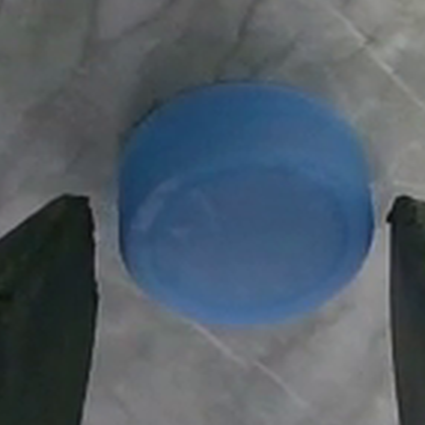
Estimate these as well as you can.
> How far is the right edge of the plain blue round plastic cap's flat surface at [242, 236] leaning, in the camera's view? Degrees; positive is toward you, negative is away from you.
-5
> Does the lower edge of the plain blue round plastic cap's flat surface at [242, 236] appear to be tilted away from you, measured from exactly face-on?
Yep
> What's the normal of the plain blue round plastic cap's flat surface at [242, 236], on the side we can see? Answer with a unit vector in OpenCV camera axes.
[0.04, 0.63, -0.77]
